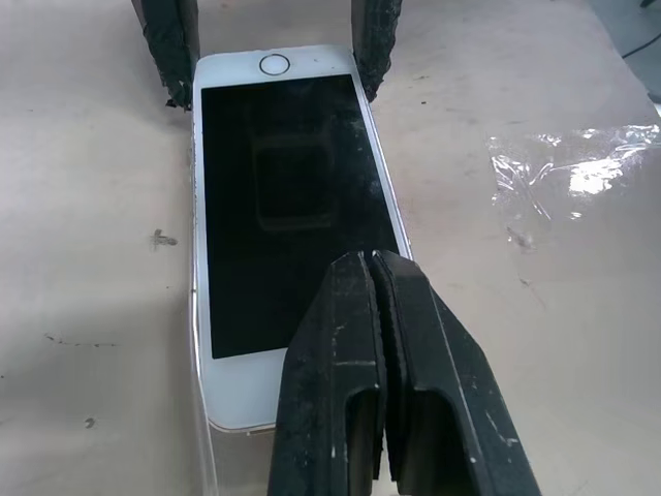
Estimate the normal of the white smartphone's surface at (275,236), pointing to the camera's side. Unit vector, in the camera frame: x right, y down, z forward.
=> [0.04, -0.48, -0.88]
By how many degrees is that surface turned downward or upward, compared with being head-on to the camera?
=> 30 degrees upward.
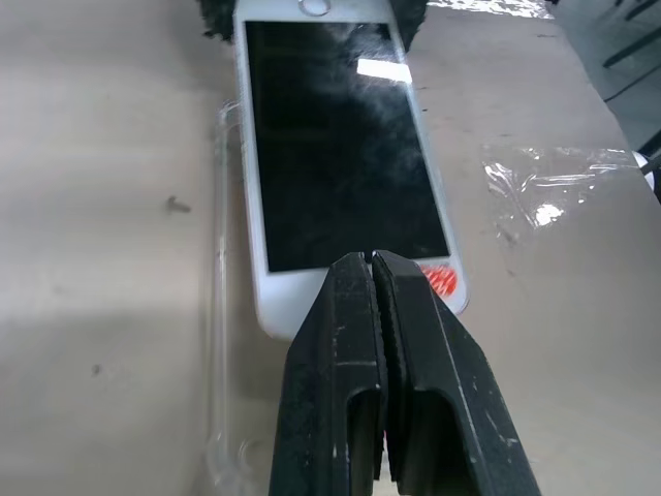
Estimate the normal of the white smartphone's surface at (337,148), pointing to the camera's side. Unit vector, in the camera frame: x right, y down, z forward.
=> [0.17, -0.37, -0.91]
